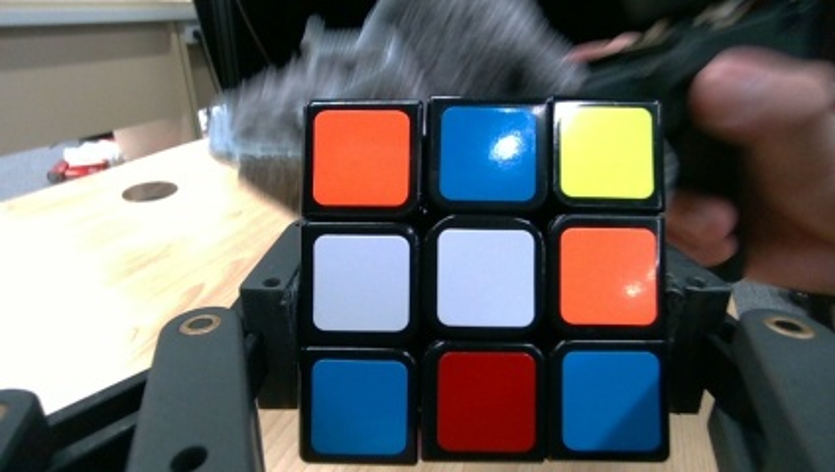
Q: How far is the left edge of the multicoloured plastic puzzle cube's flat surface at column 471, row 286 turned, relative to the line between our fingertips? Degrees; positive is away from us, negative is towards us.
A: 4
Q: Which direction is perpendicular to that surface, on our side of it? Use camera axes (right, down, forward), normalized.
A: (-0.07, -0.01, -1.00)
